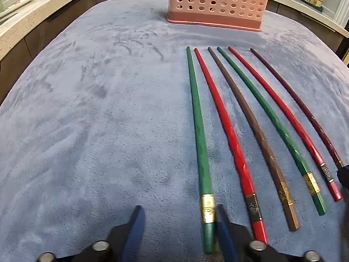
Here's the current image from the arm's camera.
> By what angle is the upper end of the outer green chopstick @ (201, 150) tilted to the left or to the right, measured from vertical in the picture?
6° left
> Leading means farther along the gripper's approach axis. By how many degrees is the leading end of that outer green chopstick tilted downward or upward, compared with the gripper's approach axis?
46° up
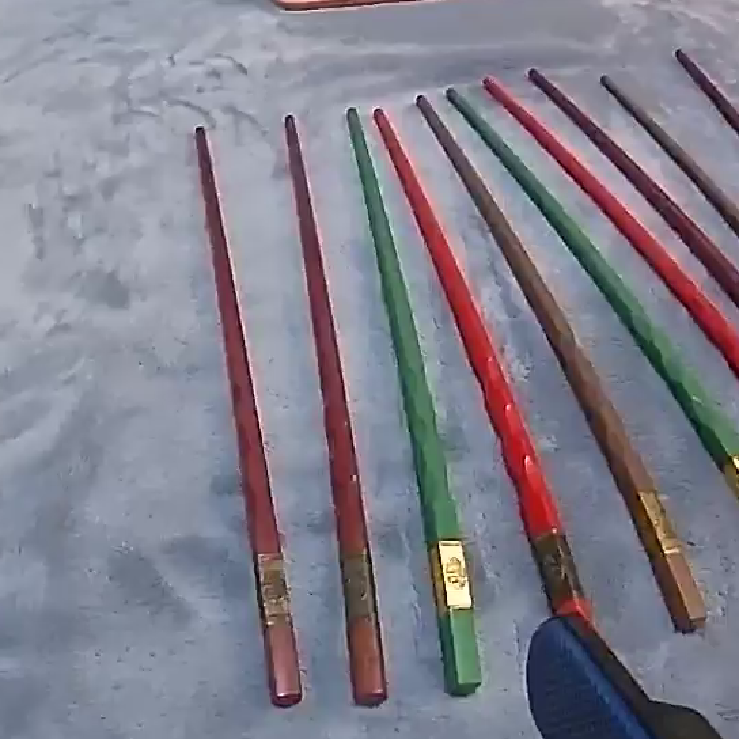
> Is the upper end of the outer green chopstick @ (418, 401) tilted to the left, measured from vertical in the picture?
yes
